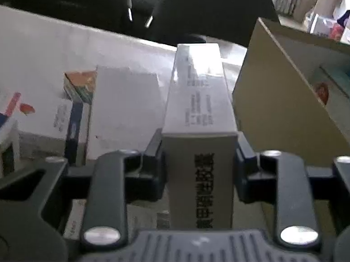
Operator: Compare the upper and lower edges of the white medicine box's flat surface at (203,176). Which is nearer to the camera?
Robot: Upper
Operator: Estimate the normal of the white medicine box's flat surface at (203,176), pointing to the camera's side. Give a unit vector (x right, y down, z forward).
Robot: x=-0.09, y=0.48, z=-0.87
